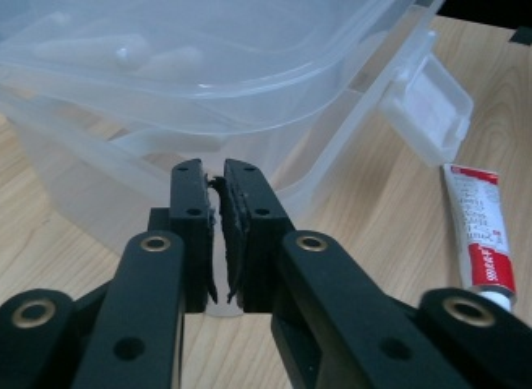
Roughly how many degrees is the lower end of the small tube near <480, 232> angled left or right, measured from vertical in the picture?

right by 7 degrees

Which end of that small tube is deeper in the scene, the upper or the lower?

the upper end

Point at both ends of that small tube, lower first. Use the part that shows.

<490, 309> and <471, 160>

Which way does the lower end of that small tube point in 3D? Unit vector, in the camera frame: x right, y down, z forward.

(-0.31, 0.61, -0.73)

